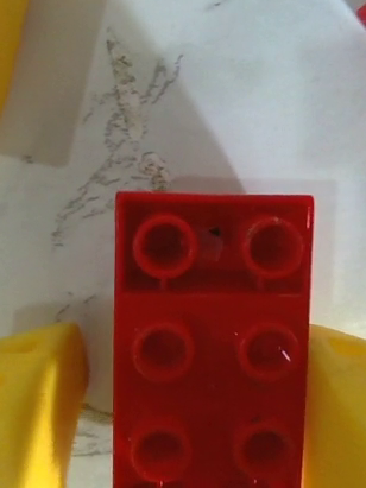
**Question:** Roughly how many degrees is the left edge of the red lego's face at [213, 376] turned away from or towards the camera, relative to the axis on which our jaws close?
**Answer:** 0°

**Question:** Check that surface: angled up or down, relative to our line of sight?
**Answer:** down

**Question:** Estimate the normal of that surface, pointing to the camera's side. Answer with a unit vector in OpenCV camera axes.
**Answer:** (-0.01, 0.17, -0.98)

